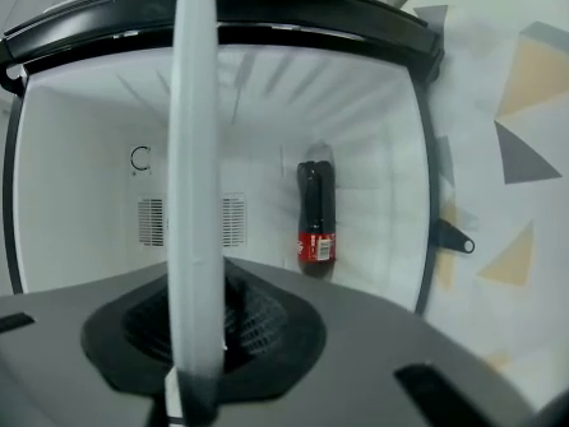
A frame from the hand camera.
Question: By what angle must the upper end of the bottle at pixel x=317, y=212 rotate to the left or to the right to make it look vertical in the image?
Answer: Turn it 1 degree right

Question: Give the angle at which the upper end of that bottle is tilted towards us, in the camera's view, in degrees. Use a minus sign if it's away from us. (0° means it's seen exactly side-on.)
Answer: 3

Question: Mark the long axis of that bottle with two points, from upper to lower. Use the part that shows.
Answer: x=314, y=160 and x=316, y=265

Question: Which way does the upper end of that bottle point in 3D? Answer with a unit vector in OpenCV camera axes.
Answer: (0.00, -1.00, -0.06)

